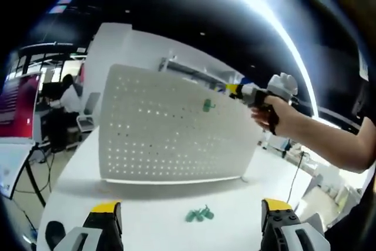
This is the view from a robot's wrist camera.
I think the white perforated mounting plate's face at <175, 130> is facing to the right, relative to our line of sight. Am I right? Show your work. Normal (right, down, forward): x=0.40, y=0.26, z=-0.88
Result: Yes.
